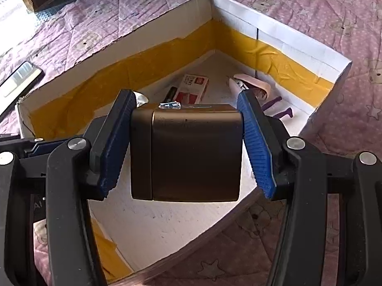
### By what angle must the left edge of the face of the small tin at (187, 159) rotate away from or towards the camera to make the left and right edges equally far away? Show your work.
Normal (right, down, forward): [0.02, 0.13, -0.99]
Result: 0 degrees.

